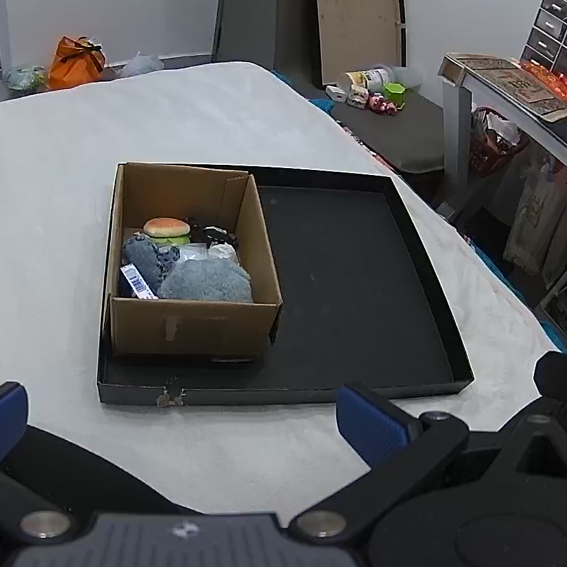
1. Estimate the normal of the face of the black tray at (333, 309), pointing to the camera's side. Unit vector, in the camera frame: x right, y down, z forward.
x=0.25, y=-0.63, z=-0.74
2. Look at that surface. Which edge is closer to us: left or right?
left
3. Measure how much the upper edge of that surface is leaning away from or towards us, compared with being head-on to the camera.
38° away
